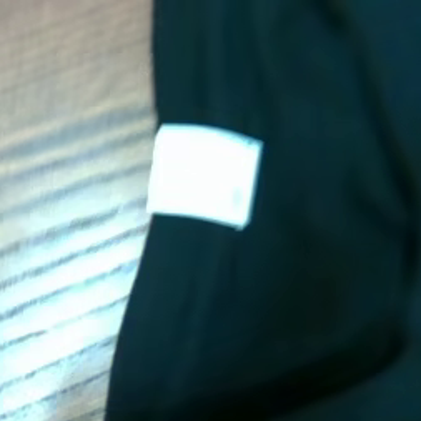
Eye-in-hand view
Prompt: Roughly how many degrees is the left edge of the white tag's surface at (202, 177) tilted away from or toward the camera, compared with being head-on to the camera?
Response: toward the camera by 4°

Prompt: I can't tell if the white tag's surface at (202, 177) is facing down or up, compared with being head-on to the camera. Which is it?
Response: up

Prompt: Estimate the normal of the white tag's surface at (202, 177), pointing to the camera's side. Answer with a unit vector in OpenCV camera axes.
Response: [0.08, -0.17, -0.98]

